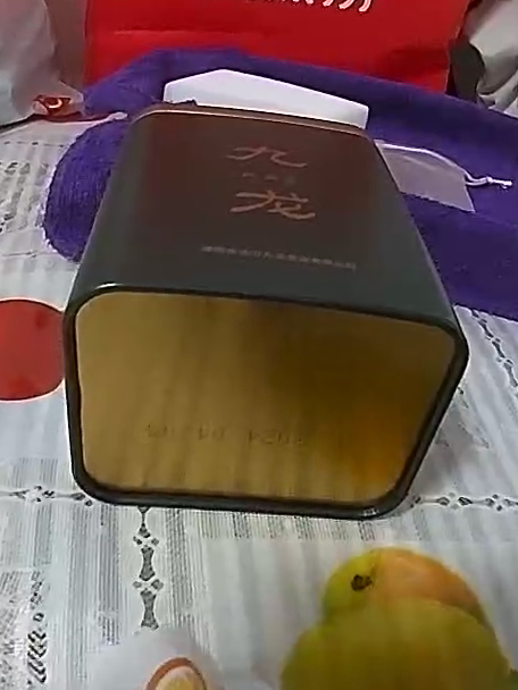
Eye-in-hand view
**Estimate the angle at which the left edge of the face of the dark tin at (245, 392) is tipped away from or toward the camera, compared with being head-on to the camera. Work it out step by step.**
Normal (right, down, forward): (0.03, 0.60, -0.80)
Result: toward the camera by 2°

